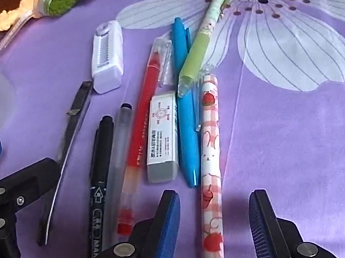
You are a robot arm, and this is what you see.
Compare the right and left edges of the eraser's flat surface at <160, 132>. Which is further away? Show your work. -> Normal (right, down, forward): (-0.30, -0.50, -0.82)
Result: Left.
